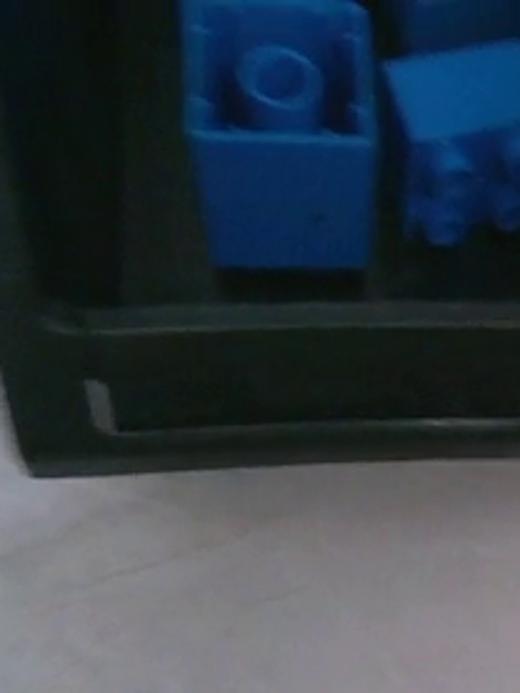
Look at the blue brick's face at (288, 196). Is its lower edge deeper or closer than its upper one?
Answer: Deeper
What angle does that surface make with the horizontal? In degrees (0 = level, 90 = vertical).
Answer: 85°
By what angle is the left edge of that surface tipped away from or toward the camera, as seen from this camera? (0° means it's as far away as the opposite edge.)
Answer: Away by 1°
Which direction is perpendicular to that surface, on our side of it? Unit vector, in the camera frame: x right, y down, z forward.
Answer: x=-0.02, y=0.81, z=-0.59
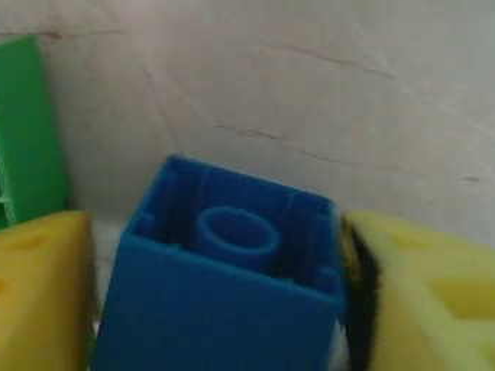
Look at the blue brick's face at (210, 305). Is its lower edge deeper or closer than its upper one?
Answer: Deeper
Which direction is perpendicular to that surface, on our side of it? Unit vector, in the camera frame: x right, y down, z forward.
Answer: x=-0.05, y=0.26, z=-0.96
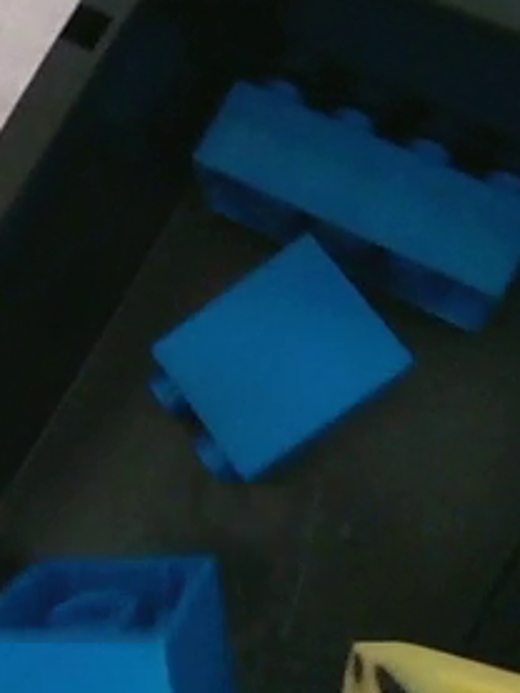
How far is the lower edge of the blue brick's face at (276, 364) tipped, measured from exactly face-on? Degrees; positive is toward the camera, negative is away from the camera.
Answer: 8
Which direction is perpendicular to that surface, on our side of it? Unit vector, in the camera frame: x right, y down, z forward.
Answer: x=-0.06, y=-0.15, z=-0.99
